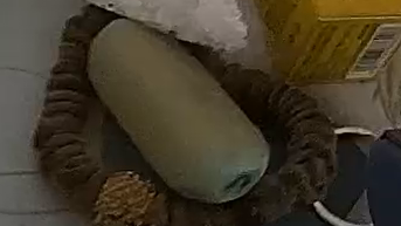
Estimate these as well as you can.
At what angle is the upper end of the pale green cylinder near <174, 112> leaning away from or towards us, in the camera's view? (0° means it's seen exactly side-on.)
away by 22 degrees

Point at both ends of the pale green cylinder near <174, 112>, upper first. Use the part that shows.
<99, 28> and <248, 195>

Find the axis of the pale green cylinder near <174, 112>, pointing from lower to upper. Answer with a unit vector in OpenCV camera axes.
(-0.63, -0.69, 0.35)

